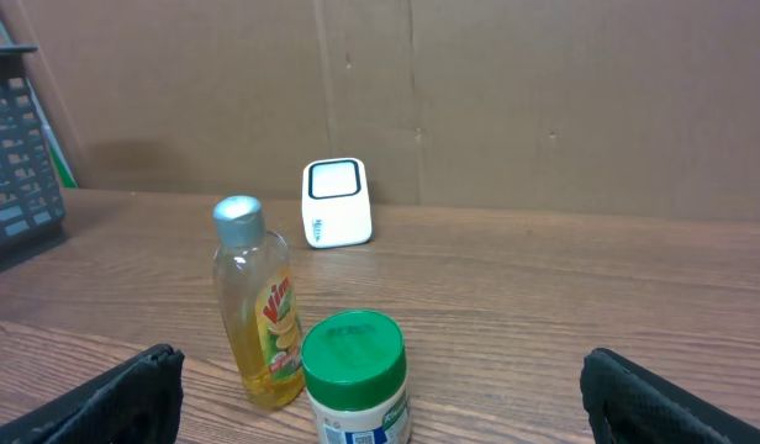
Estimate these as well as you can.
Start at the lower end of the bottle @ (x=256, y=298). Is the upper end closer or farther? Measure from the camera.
Closer.
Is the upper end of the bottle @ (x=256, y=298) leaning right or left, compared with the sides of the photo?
Left.
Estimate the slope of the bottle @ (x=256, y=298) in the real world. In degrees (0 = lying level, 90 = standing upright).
82°.
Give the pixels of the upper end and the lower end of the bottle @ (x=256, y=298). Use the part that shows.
(x=237, y=195) and (x=278, y=407)
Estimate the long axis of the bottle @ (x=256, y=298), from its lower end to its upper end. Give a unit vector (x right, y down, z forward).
(-0.08, -0.95, -0.30)
